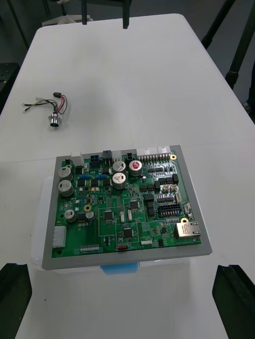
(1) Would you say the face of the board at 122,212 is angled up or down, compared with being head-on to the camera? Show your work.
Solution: Normal (right, down, forward): [-0.05, -0.56, -0.83]
Result: Up.
